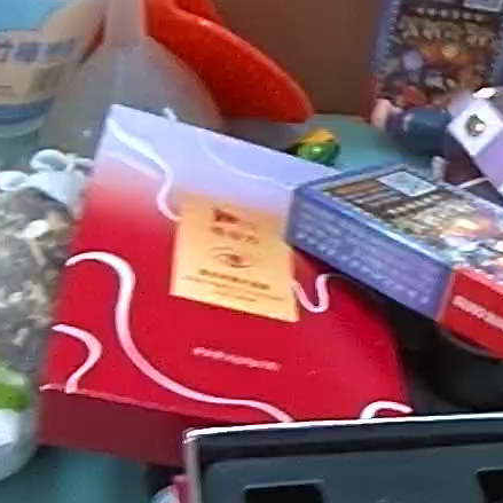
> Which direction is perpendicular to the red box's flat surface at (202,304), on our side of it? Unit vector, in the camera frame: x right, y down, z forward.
[0.32, -0.77, -0.56]
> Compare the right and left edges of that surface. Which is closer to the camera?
Left
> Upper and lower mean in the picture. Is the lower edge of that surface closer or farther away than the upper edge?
Closer
